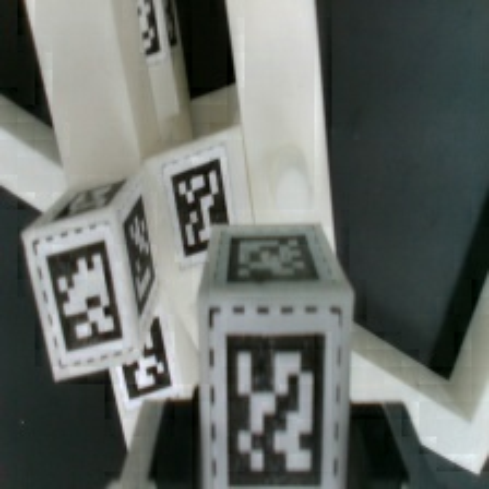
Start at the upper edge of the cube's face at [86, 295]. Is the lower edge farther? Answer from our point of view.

Yes

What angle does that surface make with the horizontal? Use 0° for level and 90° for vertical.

3°

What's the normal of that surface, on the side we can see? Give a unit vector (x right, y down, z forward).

[0.02, 0.31, -0.95]

